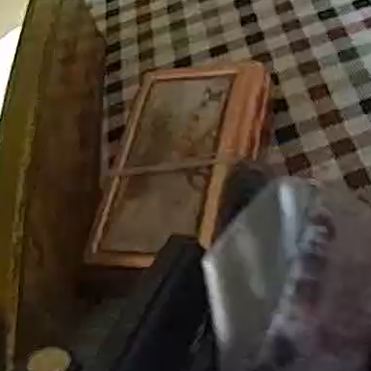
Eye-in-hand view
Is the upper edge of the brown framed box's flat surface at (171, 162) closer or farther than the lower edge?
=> Farther.
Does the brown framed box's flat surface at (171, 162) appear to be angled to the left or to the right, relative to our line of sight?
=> Left.
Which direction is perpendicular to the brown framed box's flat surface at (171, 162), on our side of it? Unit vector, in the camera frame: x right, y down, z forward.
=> [-0.39, -0.54, -0.74]
